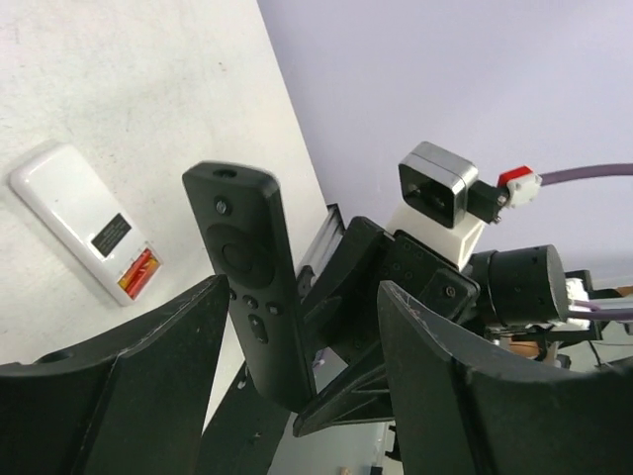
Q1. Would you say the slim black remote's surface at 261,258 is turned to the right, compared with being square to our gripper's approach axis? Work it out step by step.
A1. Normal (right, down, forward): [-0.36, 0.62, -0.70]
Fingers: [0.01, -0.77, 0.64]
Result: No.

